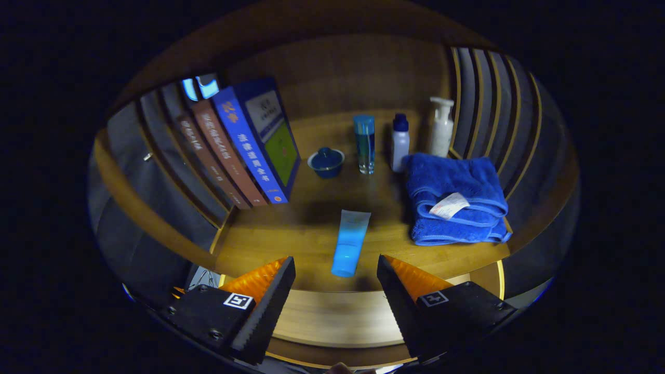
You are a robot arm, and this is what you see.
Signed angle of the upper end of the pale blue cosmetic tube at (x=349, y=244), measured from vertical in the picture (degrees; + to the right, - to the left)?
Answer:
11
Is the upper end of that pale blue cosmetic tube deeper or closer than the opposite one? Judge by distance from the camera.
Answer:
deeper
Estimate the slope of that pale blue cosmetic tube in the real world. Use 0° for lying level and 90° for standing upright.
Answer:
7°
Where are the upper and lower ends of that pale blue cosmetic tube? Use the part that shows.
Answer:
(x=355, y=210) and (x=342, y=276)
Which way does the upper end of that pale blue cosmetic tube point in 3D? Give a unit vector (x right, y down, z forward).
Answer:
x=0.21, y=-0.64, z=0.74
